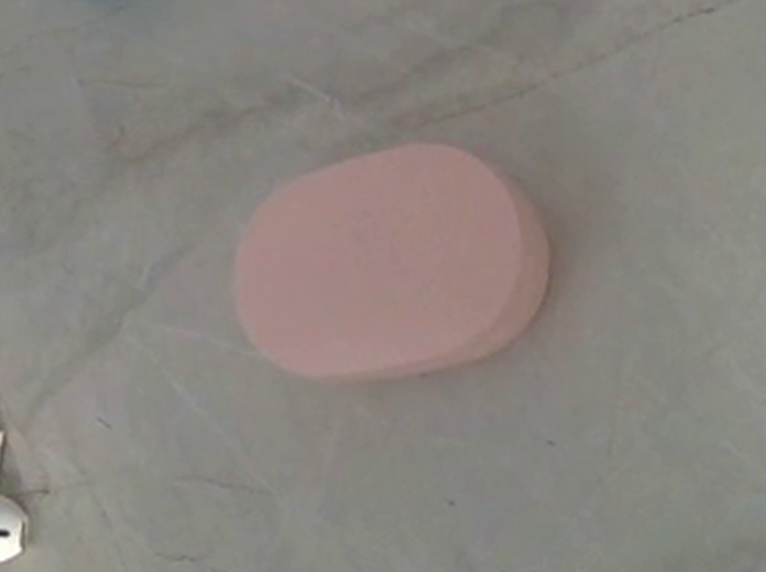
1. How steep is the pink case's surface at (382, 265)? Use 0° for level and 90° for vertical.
0°
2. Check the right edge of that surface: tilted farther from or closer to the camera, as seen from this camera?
closer to the camera
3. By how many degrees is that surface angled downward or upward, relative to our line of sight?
9° upward
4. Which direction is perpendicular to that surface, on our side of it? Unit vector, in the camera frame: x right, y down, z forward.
[-0.42, -0.13, -0.90]
